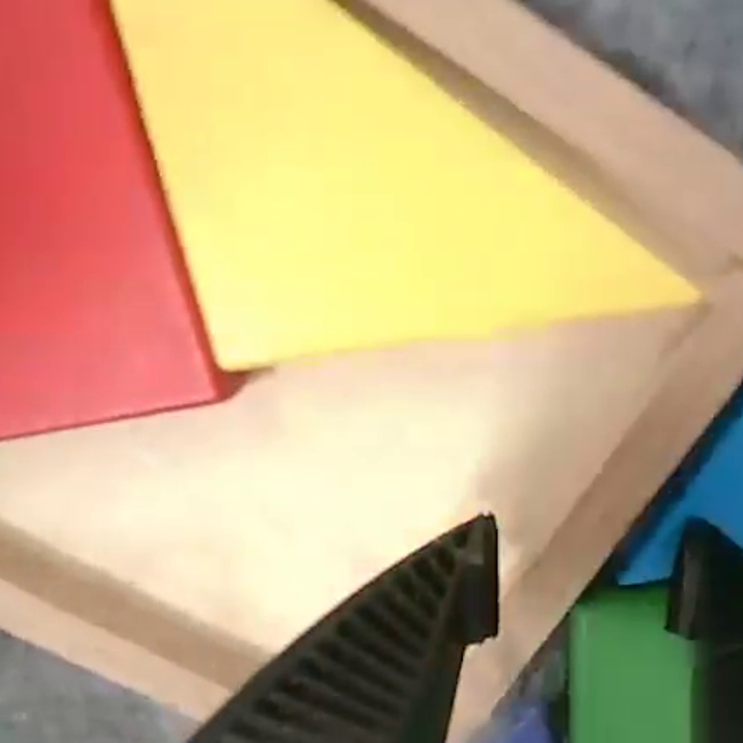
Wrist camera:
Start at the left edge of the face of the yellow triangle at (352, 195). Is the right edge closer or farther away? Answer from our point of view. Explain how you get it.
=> Normal (right, down, forward): x=-0.23, y=0.27, z=-0.94
Result: closer
